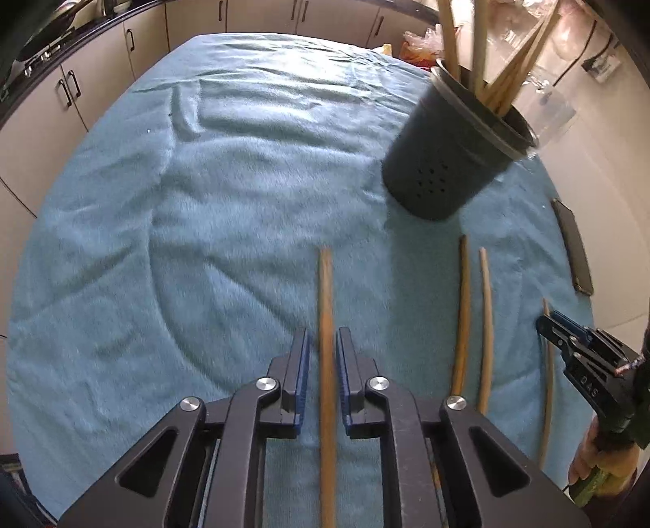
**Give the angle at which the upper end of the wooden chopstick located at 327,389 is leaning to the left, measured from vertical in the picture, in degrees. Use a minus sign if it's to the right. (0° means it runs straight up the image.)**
1

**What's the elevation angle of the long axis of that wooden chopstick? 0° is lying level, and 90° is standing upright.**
1 degree

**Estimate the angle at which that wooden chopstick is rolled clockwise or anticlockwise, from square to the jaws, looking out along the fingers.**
anticlockwise by 1 degree

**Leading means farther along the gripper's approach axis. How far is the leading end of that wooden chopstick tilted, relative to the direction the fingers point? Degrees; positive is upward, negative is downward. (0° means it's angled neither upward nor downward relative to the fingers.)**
54

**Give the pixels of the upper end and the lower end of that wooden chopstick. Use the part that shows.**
325,246 and 328,527

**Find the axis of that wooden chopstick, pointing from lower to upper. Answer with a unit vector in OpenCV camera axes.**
(-0.01, -0.92, 0.39)

